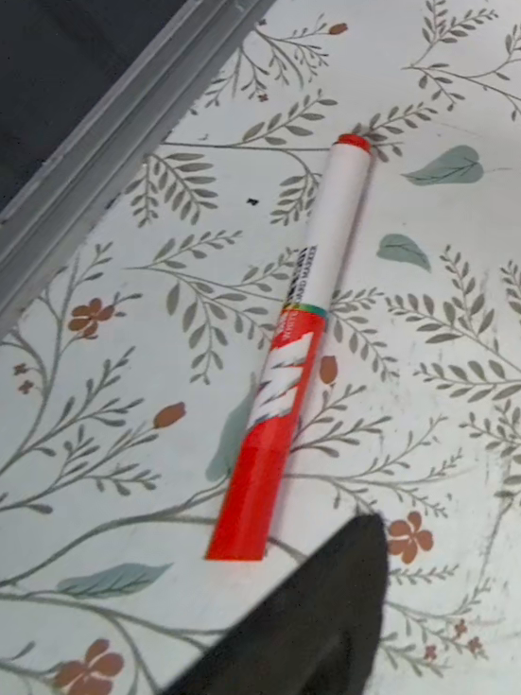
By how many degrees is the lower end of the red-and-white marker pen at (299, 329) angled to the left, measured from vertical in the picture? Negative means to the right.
16
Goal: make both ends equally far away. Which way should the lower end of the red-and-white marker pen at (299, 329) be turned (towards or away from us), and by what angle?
turn it 14° away from us
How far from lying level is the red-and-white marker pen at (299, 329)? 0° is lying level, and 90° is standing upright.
0°
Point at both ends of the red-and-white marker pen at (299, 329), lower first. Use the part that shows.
(234, 560) and (355, 134)
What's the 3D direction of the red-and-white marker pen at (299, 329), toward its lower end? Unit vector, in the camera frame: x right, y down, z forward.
x=-0.22, y=0.96, z=-0.20
